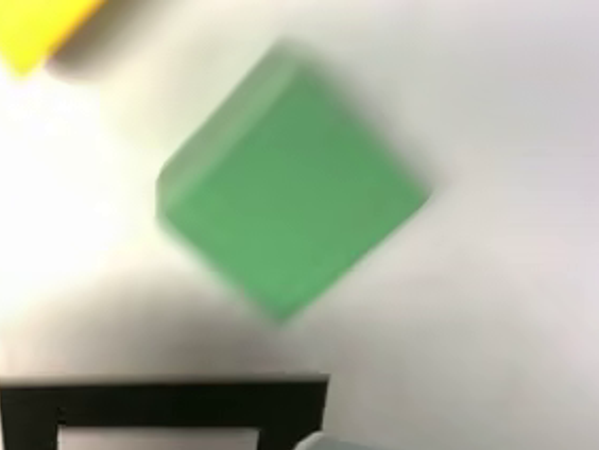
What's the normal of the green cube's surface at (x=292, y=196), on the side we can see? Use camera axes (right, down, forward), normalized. (0.17, 0.28, -0.94)
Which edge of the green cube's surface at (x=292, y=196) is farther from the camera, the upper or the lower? lower
